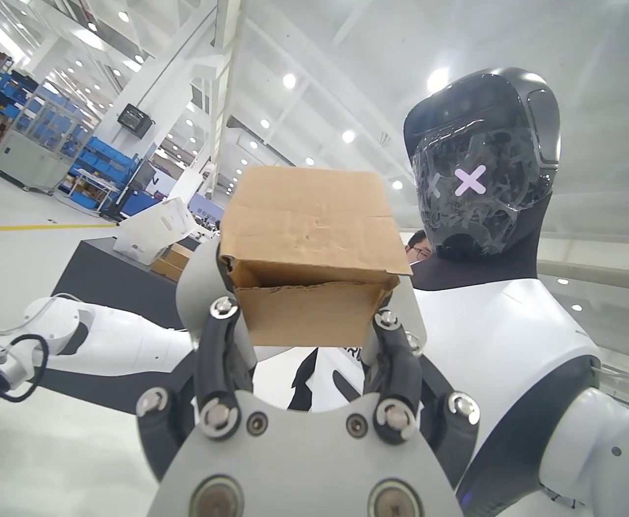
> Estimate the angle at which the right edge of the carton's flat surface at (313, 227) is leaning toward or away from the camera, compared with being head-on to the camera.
Away from the camera by 6°.
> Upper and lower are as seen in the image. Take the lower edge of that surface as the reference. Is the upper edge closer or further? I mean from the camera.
Further.
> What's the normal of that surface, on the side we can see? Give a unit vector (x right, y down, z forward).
(0.07, -0.63, -0.77)
